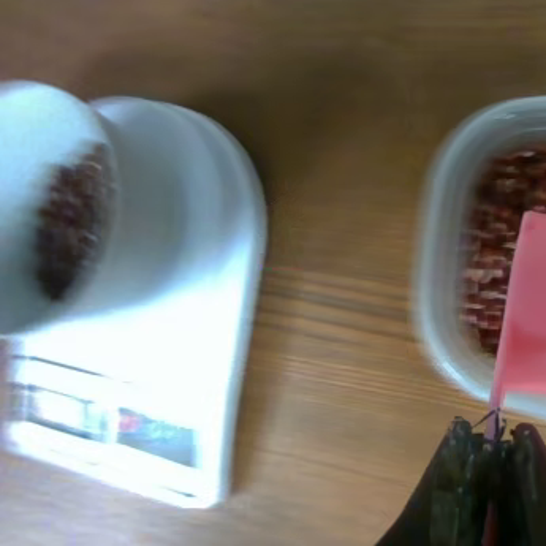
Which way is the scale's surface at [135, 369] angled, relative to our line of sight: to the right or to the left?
Left

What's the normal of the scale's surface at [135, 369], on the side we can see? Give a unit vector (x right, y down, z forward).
x=-0.64, y=0.06, z=-0.77

